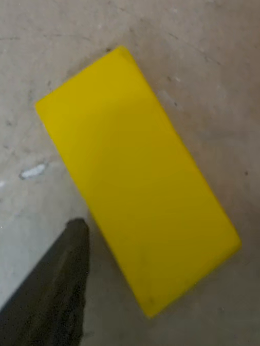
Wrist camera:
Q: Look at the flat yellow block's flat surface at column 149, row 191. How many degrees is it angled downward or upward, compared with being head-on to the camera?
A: Down by 9 deg
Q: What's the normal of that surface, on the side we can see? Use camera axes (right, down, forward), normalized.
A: [-0.11, 0.11, -0.99]
